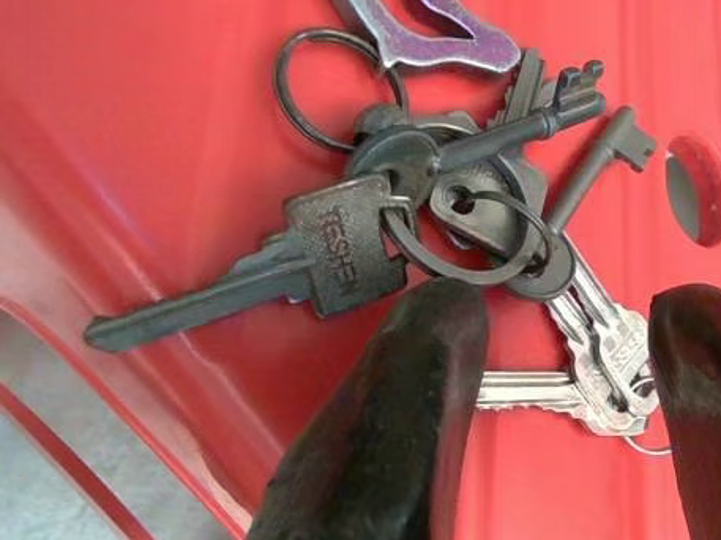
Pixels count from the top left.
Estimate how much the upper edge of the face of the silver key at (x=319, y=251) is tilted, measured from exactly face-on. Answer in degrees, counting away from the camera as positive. 4
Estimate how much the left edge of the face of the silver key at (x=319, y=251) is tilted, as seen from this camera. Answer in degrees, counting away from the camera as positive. -9
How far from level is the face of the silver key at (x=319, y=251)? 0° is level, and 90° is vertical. 15 deg.
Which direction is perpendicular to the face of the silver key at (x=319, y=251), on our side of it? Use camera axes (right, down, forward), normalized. x=0.21, y=-0.04, z=-0.98
